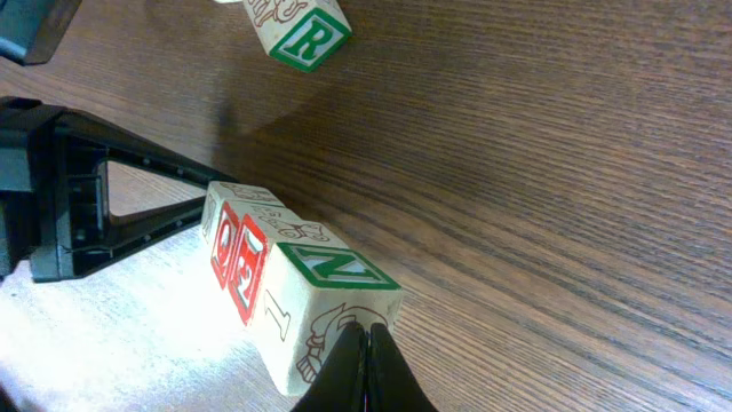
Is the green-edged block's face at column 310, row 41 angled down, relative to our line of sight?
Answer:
yes
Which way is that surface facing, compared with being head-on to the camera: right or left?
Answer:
right
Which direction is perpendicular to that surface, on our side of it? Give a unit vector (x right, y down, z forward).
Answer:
[0.42, 0.89, -0.19]
